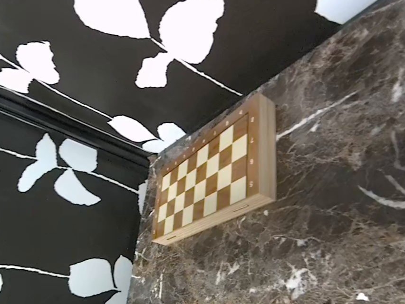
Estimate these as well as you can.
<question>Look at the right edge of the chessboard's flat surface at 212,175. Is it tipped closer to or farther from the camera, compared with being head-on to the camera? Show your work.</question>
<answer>Normal (right, down, forward): (-0.81, -0.35, -0.48)
Result: closer to the camera</answer>
